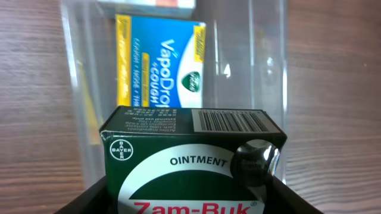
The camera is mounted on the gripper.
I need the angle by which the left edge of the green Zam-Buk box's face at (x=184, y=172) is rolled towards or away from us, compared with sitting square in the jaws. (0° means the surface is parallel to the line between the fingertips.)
Towards us by 3 deg

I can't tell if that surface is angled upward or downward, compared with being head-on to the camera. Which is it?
Downward

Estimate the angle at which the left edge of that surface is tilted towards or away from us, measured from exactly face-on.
Towards us by 1 deg

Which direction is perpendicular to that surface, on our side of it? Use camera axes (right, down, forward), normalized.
(0.04, 0.29, -0.96)

